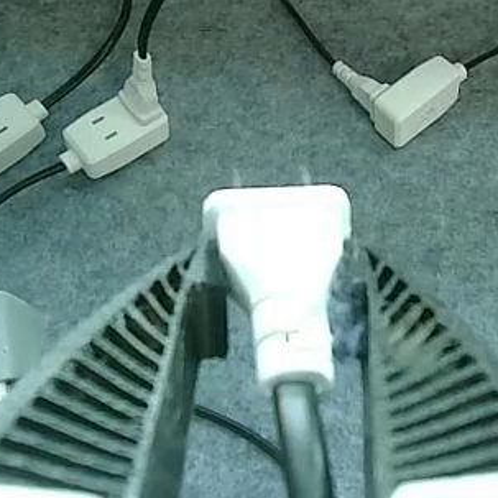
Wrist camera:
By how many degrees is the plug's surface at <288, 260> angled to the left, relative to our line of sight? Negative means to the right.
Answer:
3
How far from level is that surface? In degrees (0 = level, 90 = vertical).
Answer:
19 degrees
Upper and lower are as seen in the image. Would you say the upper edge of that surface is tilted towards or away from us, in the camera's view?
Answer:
away
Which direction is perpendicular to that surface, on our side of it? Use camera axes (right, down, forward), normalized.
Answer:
[-0.08, -0.63, -0.77]
